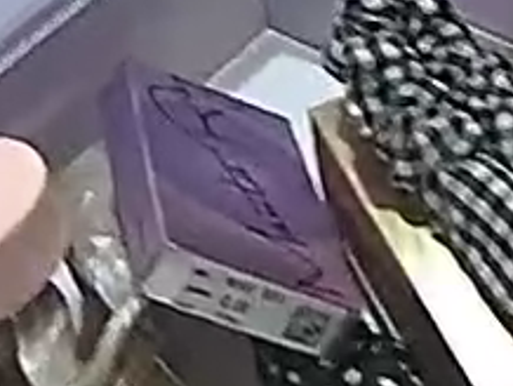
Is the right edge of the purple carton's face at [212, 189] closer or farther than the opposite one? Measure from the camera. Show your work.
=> Normal (right, down, forward): (0.47, -0.79, -0.40)
Result: farther
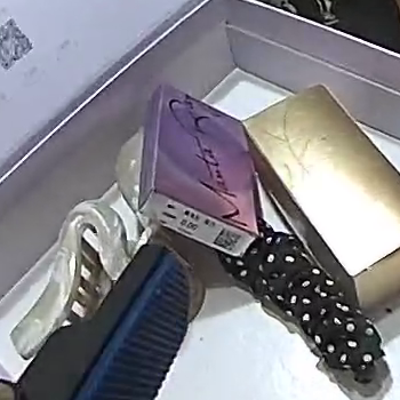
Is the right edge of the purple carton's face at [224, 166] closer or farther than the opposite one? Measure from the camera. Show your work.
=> Normal (right, down, forward): (0.48, -0.69, -0.55)
Result: farther
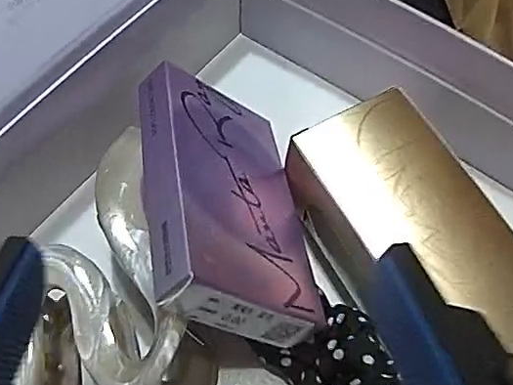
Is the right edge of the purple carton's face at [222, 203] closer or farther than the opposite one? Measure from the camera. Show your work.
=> Normal (right, down, forward): (0.65, -0.58, -0.48)
Result: farther
